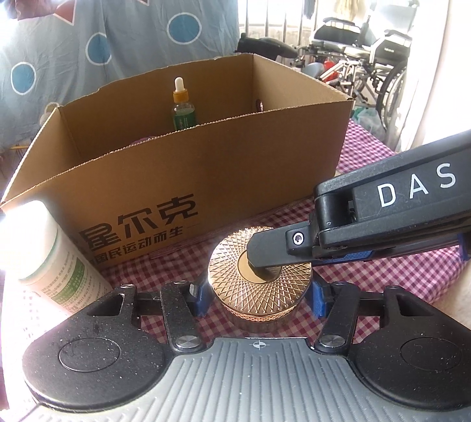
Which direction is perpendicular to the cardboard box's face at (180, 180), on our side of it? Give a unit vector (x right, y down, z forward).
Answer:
x=0.38, y=0.68, z=-0.63
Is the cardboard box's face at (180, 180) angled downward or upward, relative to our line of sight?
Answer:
down
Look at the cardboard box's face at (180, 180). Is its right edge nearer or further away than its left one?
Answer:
further away
